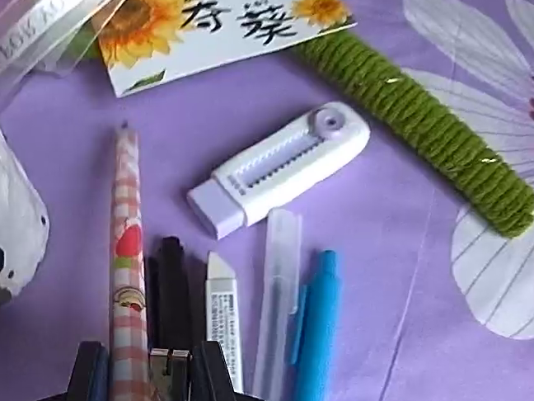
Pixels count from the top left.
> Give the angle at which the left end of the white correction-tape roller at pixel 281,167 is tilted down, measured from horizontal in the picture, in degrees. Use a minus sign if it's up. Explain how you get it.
Ends: left 199,218; right 361,116
Result: 32
